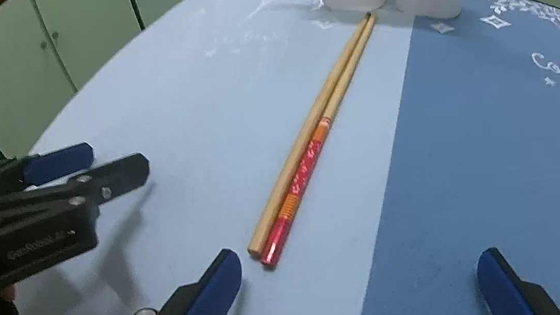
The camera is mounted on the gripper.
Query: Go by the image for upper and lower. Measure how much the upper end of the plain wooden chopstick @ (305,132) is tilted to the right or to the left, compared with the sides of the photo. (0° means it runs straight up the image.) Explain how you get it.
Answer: Ends: upper (368,13); lower (250,256)
Result: 26° right
